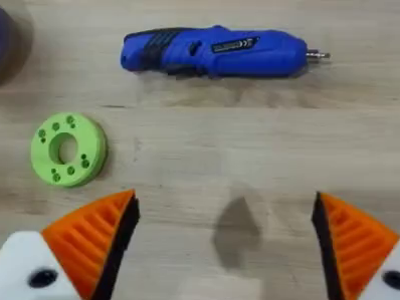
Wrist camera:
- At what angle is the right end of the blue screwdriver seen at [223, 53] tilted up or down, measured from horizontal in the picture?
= 3 degrees down
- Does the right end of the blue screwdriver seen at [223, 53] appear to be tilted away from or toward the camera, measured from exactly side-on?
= Toward the camera
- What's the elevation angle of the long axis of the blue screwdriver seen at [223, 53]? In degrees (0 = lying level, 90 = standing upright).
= 2 degrees
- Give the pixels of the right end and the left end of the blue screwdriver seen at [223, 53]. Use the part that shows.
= [328, 58] and [119, 49]
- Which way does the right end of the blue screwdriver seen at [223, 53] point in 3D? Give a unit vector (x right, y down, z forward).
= x=0.96, y=0.10, z=-0.27
